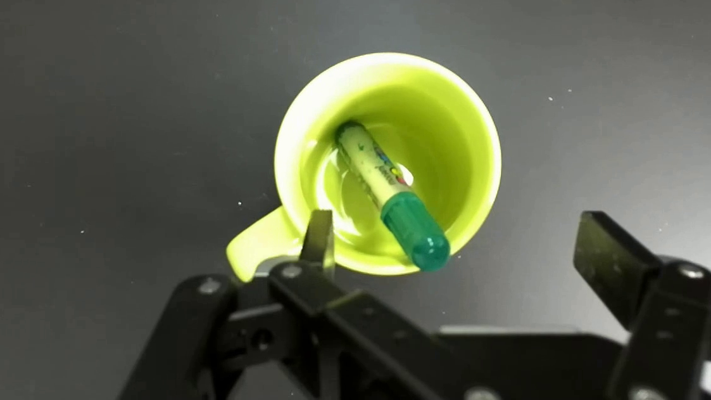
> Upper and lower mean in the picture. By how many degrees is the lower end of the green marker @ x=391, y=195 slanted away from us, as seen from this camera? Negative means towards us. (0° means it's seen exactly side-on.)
-56
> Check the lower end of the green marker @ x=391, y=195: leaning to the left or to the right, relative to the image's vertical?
Right
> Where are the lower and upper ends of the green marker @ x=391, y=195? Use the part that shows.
x=439, y=268 and x=344, y=123
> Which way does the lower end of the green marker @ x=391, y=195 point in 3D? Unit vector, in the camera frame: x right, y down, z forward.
[0.26, 0.51, -0.82]
